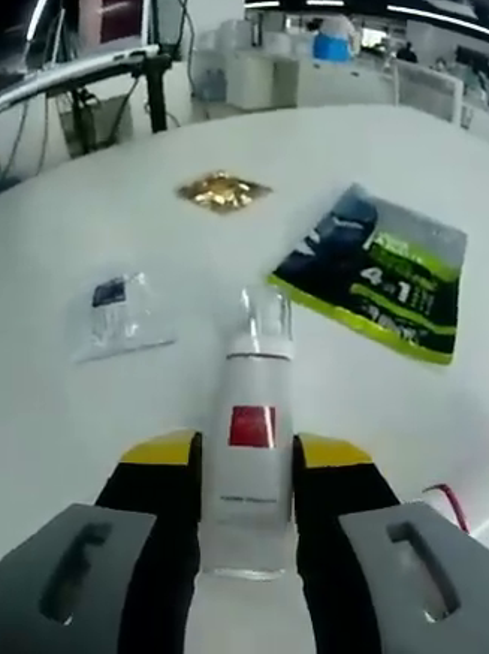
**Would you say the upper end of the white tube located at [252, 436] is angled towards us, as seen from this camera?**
no

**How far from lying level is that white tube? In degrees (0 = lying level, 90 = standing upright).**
1 degree

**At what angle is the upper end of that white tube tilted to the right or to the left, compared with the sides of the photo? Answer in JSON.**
{"direction": "right", "degrees": 6}

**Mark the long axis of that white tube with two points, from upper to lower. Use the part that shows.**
[265, 292] and [237, 577]

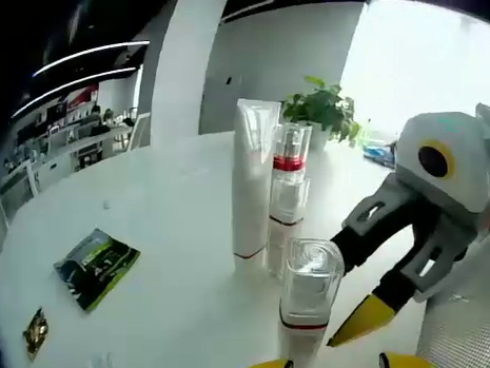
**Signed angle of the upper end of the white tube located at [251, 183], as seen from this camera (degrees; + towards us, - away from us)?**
18

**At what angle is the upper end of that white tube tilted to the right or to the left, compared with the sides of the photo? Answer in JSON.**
{"direction": "right", "degrees": 3}

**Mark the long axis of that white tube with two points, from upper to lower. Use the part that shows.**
[260, 100] and [251, 267]

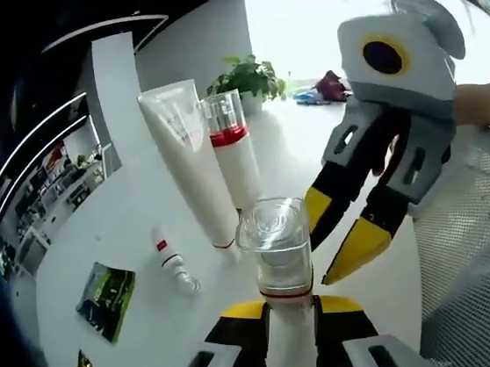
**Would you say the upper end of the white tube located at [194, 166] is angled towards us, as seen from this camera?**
yes

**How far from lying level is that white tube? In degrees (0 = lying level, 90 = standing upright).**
86 degrees

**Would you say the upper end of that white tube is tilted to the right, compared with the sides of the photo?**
no

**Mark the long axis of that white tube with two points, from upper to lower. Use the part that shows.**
[165, 81] and [233, 248]

